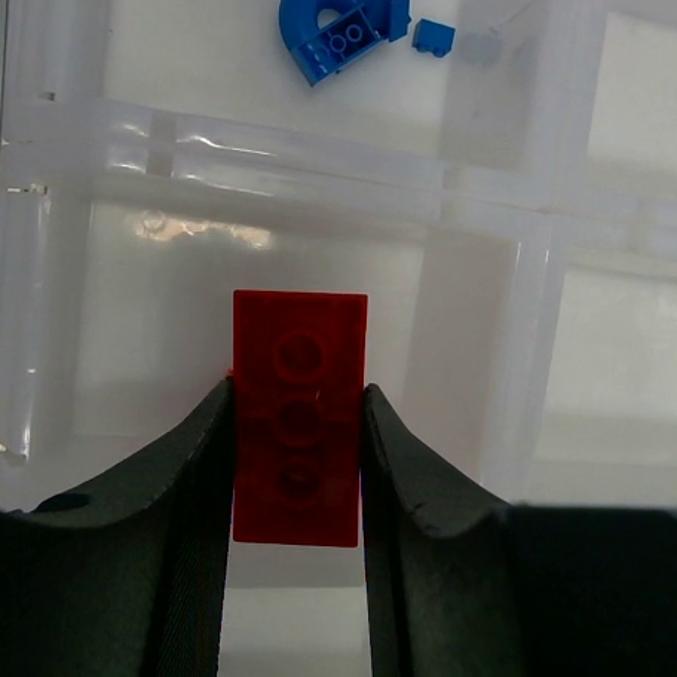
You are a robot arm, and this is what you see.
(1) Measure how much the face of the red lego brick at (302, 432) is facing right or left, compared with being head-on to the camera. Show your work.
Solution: Normal (right, down, forward): (0.07, 0.06, -1.00)
Result: 0°.
